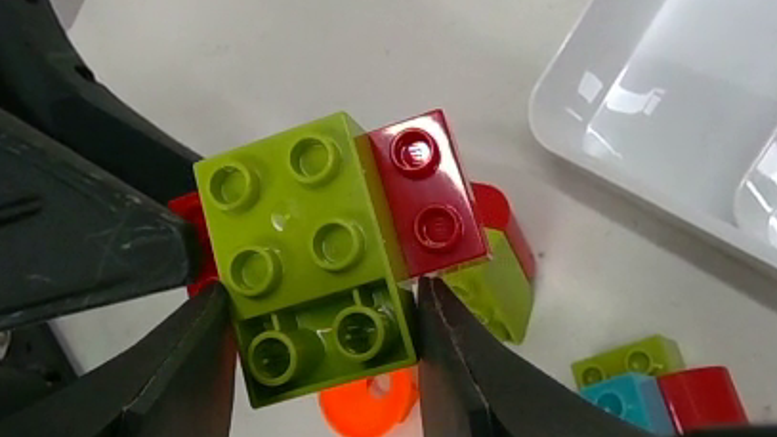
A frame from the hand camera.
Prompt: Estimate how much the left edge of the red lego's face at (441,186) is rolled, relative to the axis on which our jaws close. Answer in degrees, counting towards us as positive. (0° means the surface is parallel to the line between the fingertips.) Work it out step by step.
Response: Normal (right, down, forward): x=-0.07, y=-0.13, z=-0.99
Line between the fingertips: x=1.00, y=-0.01, z=0.04
Result: -6

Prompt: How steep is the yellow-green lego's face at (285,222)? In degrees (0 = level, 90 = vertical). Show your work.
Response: Normal (right, down, forward): x=-0.16, y=-0.18, z=-0.97
Up: x=-0.61, y=-0.24, z=-0.76
Result: 29°

